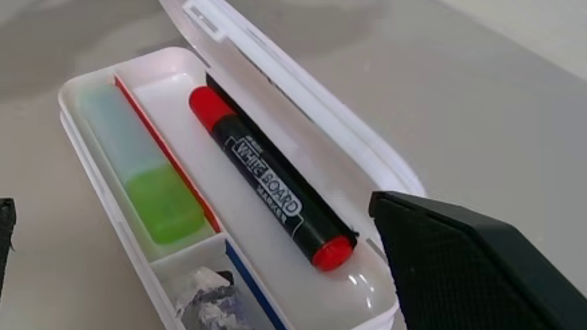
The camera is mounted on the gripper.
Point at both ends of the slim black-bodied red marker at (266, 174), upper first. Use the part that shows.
(196, 88) and (339, 266)

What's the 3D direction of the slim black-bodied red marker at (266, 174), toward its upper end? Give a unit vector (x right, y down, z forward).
(-0.55, -0.65, 0.53)

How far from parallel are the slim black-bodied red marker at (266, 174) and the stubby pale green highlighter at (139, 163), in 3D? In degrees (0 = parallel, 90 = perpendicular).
7°

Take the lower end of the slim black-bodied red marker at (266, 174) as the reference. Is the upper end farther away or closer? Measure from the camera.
Farther away

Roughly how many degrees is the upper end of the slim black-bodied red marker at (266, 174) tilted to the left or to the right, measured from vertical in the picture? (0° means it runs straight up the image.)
To the left by 39°

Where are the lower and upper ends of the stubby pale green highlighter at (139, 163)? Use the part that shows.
(185, 238) and (93, 87)

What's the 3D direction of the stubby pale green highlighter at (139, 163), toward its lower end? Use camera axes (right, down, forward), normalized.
(0.54, 0.57, -0.62)

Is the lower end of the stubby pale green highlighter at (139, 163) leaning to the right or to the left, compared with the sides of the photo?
To the right

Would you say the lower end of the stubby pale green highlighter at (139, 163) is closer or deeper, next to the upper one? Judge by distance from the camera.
Closer

